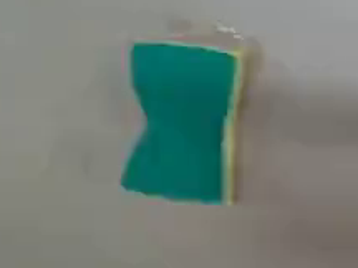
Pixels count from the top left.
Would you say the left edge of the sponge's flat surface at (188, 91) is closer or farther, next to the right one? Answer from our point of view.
Farther

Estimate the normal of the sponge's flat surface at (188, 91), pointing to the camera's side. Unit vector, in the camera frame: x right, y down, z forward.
(-0.32, 0.17, -0.93)

